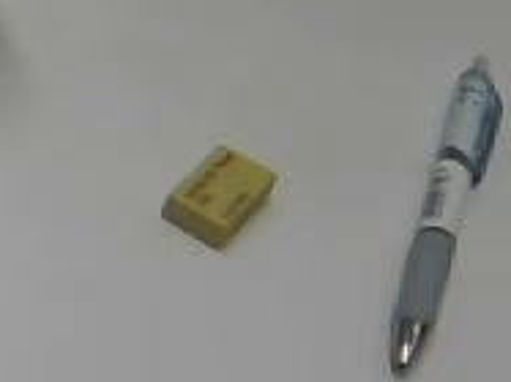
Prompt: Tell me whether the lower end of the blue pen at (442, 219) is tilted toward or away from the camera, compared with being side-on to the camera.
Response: toward the camera

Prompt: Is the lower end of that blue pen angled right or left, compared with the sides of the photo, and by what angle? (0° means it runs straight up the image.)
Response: left by 17 degrees

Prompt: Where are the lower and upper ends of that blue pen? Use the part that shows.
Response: (396, 374) and (489, 59)

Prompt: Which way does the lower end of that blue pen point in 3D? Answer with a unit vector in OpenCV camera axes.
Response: [-0.25, 0.66, -0.71]

